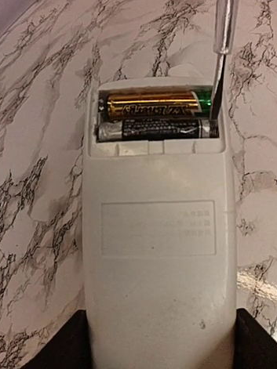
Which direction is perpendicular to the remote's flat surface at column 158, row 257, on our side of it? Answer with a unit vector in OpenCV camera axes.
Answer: x=-0.12, y=-0.19, z=-0.98
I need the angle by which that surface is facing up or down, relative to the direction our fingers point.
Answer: up by 34°
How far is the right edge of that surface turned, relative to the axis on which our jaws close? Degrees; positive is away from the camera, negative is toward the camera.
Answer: -1
